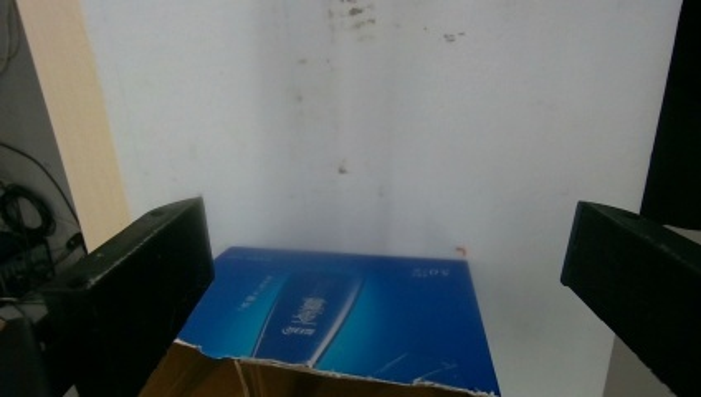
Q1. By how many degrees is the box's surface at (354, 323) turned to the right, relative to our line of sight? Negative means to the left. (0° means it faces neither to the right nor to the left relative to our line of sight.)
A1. -1

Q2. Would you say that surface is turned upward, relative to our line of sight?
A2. Yes

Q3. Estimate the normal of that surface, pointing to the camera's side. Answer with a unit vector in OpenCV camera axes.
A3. x=-0.02, y=-0.96, z=-0.27

